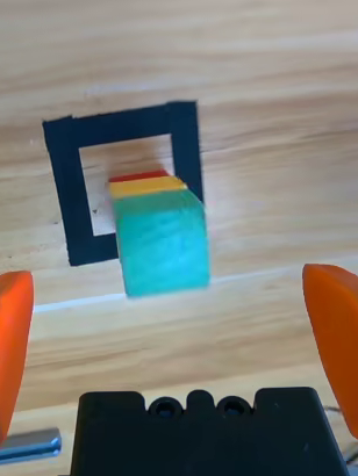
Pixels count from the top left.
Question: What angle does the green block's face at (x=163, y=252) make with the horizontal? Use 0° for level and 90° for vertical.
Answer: 1°

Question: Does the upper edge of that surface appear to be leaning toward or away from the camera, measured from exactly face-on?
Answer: Toward

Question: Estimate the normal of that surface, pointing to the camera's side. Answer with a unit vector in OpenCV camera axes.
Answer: x=0.16, y=0.28, z=-0.95

